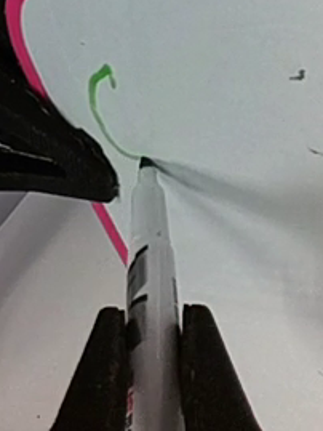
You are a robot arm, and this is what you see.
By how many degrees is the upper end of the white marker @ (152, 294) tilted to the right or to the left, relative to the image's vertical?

to the left by 1 deg

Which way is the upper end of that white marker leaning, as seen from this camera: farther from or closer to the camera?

farther from the camera

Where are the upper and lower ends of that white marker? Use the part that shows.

(149, 157) and (155, 430)

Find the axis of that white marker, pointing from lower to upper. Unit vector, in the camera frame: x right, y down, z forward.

[-0.03, -0.58, 0.81]

